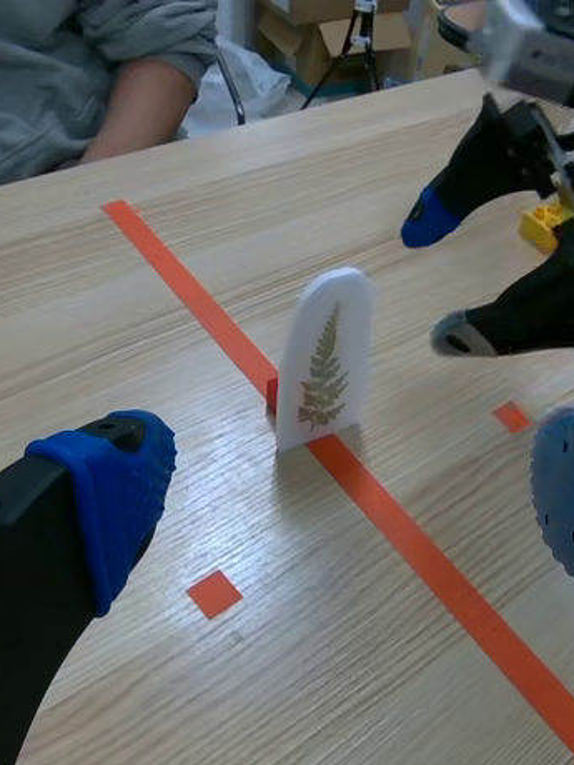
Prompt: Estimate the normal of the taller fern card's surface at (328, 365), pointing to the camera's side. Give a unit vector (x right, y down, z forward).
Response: [0.49, 0.69, -0.53]

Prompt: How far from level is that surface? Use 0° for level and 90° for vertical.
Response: 87°

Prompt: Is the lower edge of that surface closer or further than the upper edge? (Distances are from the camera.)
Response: further

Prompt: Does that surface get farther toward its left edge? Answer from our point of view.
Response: no

